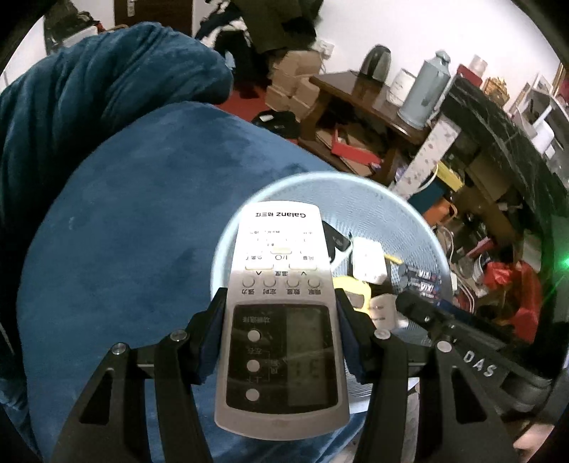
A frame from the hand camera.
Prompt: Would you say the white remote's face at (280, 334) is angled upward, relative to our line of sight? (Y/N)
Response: Y

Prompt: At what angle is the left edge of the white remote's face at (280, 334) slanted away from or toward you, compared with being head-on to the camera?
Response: away by 1 deg

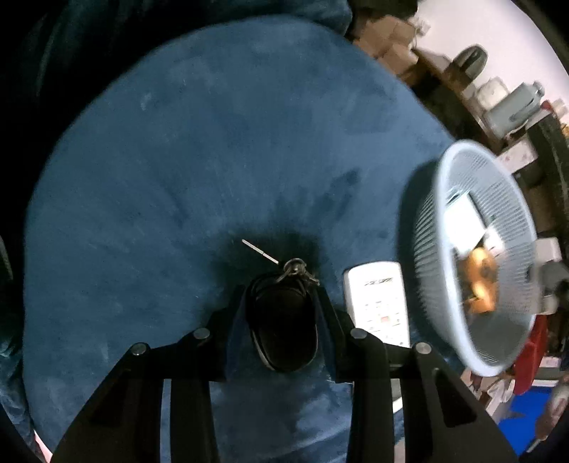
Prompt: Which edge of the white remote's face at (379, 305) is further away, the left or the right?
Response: right

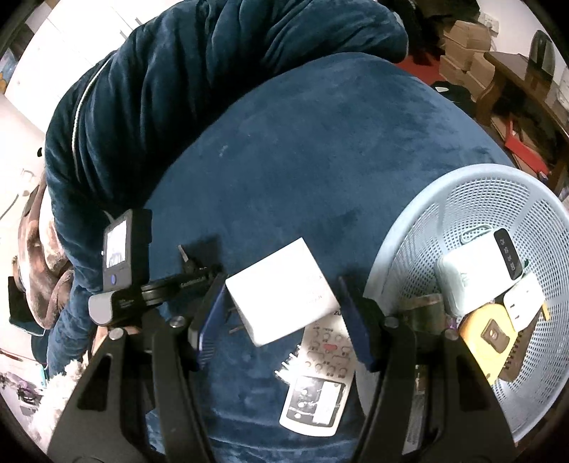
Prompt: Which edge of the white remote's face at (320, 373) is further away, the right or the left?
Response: left

